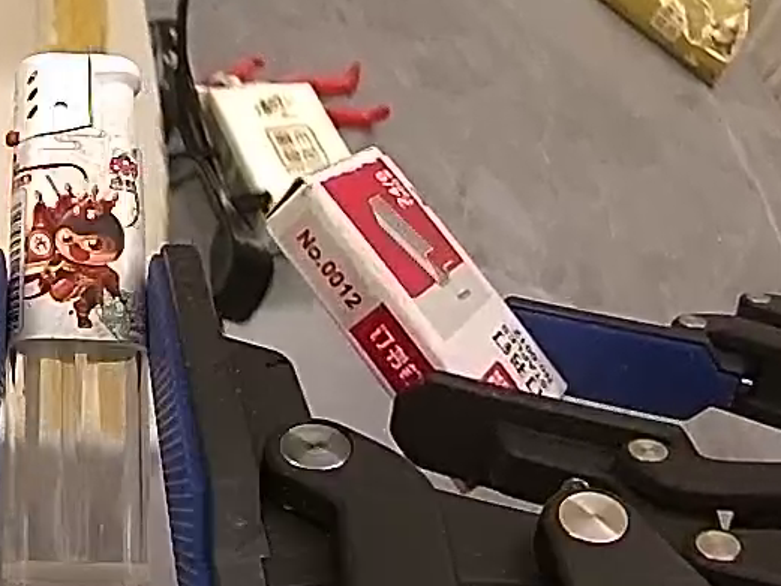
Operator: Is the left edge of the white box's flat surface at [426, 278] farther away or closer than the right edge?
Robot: Closer.
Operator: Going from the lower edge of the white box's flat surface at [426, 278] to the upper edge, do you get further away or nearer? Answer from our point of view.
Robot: Further away.
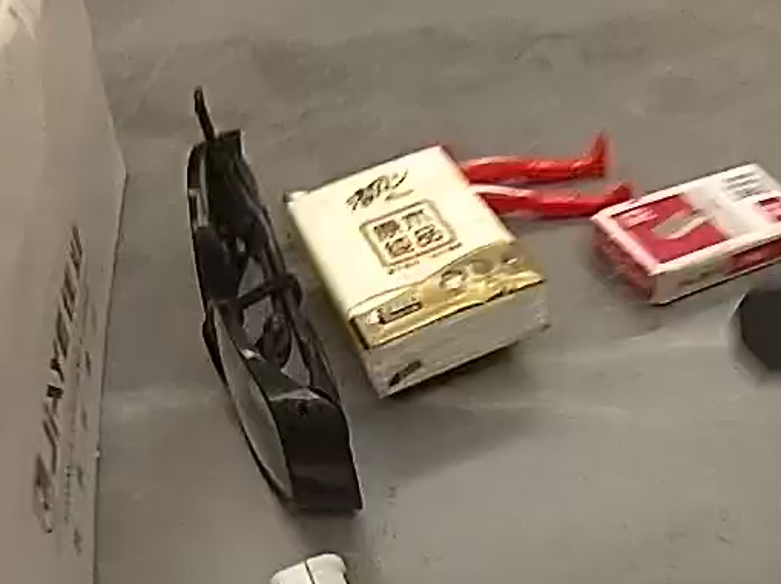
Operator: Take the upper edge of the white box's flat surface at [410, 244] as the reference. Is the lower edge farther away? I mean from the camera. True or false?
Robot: False.
